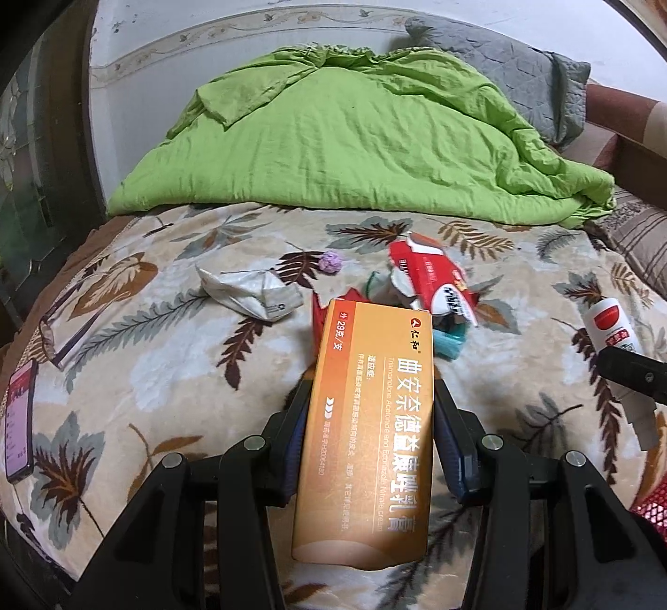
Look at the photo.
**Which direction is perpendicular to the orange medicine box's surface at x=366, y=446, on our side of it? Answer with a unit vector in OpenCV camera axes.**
[0.08, -0.59, -0.81]

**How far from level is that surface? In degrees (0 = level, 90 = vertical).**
16 degrees.

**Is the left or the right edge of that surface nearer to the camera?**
Left.

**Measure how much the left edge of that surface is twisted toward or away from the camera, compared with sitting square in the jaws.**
10 degrees toward.

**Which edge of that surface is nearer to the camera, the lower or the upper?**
Lower.

